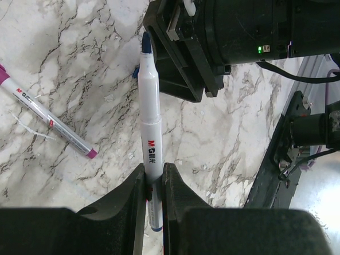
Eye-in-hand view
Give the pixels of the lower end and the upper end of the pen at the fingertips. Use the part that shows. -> (157, 231) and (145, 32)
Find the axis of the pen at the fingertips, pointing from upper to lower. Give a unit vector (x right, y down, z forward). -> (0.01, 0.88, 0.47)
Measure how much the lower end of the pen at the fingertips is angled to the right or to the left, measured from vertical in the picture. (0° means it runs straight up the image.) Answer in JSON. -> {"direction": "right", "degrees": 4}
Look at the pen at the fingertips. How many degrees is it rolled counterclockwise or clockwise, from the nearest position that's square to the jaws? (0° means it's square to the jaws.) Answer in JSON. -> {"direction": "CCW", "degrees": 1}
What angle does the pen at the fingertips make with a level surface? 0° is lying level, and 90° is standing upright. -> 28°.
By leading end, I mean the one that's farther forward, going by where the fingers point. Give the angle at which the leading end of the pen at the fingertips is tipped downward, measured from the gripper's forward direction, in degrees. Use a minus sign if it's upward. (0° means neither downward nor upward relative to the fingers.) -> -71
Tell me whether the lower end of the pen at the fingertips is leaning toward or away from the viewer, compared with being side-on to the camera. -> Away.
